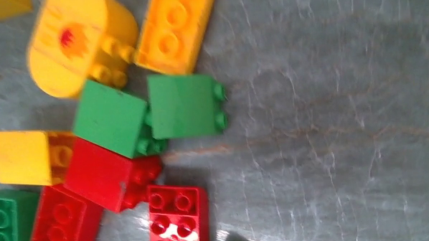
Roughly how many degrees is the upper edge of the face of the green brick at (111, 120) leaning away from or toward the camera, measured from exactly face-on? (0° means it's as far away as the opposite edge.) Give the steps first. Normal (right, down, forward): (-0.28, -0.04, -0.96)
Result: Away by 2°.
